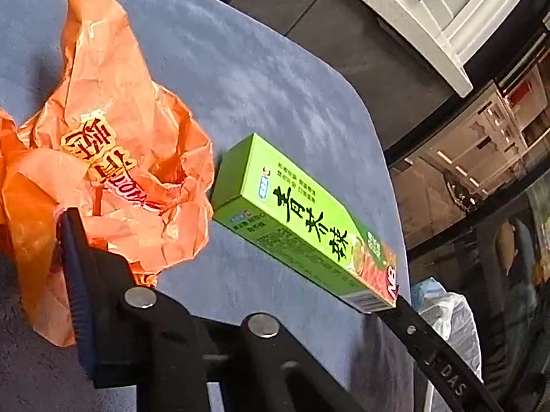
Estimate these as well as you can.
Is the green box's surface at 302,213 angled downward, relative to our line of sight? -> no
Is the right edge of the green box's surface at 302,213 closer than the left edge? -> no
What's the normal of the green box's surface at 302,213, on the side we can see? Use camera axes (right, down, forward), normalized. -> [0.70, -0.35, -0.62]
